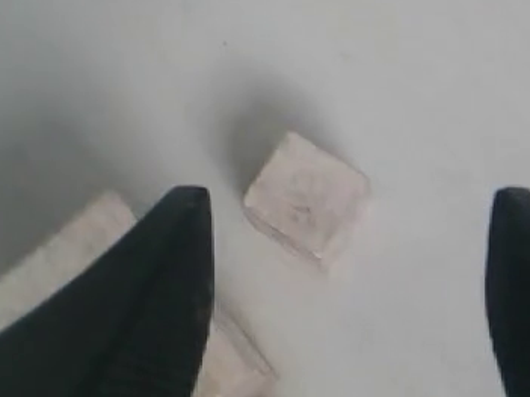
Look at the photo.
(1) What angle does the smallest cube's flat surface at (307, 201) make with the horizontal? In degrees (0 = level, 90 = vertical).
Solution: 2°
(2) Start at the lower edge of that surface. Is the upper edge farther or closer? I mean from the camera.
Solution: farther
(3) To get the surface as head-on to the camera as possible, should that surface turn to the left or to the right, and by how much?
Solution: turn it 7° to the right
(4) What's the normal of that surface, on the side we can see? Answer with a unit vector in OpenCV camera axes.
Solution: x=-0.17, y=-0.20, z=-0.96
